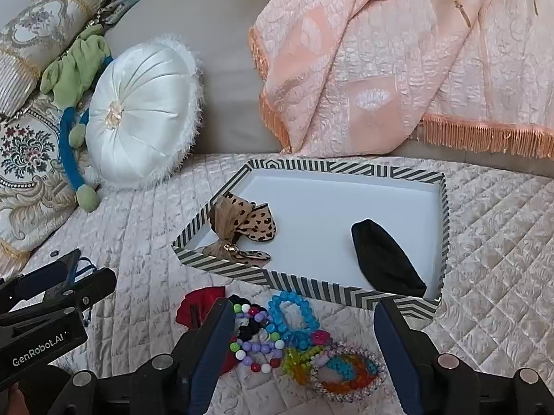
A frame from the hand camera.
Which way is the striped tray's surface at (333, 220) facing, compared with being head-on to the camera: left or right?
Left
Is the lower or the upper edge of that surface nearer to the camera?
The lower edge
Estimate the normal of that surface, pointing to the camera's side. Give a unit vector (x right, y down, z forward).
[-0.22, -0.78, -0.59]
